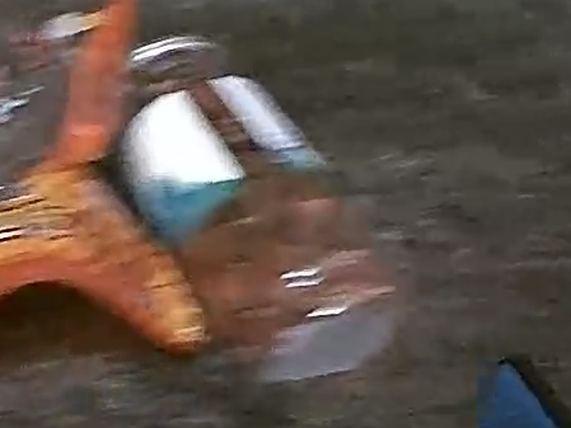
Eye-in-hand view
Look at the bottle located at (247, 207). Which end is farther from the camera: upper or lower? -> upper
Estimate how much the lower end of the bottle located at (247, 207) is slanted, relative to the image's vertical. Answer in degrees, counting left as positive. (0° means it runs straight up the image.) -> -31
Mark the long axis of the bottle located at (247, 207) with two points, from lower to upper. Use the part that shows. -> (346, 373) and (147, 42)
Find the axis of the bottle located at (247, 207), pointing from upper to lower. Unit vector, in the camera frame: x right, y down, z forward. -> [0.45, 0.71, -0.54]
